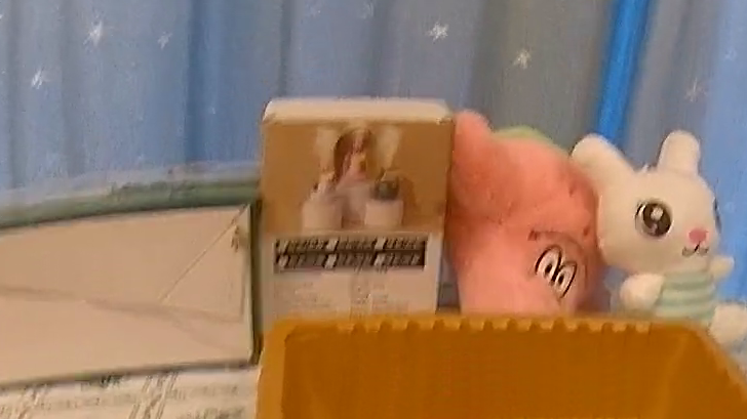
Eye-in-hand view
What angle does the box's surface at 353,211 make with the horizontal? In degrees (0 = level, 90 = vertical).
88°
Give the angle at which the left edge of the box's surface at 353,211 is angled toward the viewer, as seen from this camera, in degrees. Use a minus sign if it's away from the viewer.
2
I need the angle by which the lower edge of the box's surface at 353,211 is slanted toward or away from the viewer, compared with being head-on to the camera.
12° away
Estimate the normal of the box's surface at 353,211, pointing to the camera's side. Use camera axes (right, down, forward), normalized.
x=0.06, y=0.20, z=-0.98
